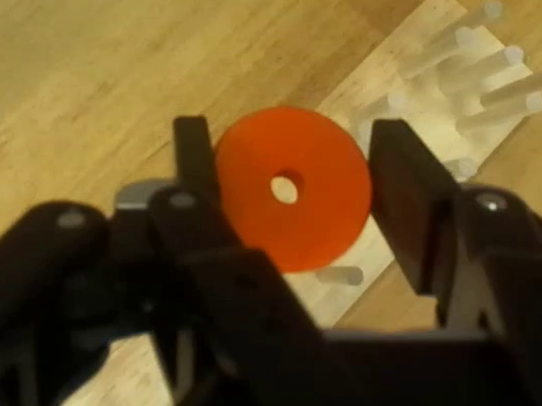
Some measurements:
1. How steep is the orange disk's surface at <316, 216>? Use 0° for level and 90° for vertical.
6 deg
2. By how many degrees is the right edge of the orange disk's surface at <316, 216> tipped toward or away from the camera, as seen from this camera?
away by 11 deg
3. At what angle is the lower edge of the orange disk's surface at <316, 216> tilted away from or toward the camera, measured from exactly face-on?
toward by 5 deg
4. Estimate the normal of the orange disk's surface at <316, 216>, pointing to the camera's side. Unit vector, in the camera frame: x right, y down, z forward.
[0.14, -0.10, -0.98]
